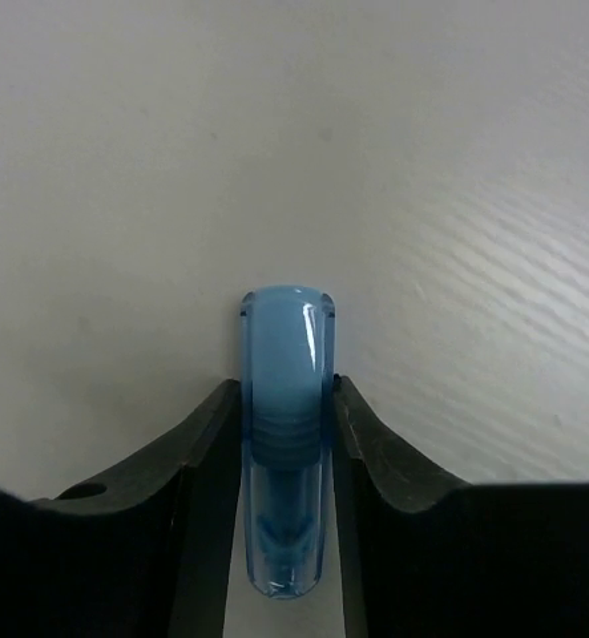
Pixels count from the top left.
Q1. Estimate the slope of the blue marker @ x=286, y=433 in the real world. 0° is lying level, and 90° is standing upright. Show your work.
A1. Ends: lower x=289, y=597; upper x=284, y=286
Axis, upper to lower (right, down, forward): (0.01, 1.00, 0.07)
Up: (-0.10, -0.03, -0.99)
Result: 6°

